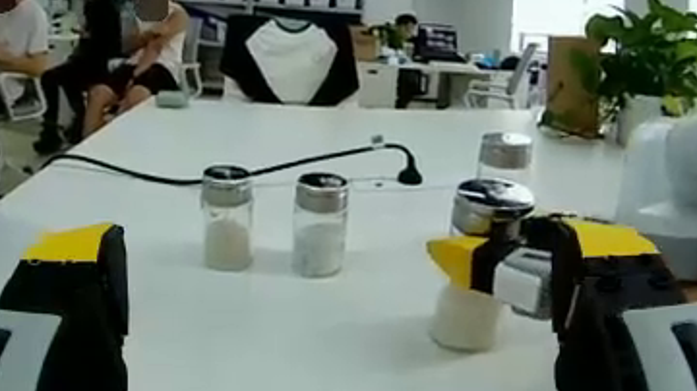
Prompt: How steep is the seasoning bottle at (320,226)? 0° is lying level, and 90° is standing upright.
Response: 89°

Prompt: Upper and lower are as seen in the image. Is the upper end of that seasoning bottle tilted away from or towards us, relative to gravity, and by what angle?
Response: 1° away from us

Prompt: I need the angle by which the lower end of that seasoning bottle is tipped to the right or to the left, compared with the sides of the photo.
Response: 3° to the left

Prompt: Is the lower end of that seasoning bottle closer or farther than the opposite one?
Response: Farther

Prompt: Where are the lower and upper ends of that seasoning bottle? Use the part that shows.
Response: (317,278) and (322,174)

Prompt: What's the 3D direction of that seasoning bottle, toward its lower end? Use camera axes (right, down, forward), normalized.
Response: [-0.06, 0.92, 0.38]

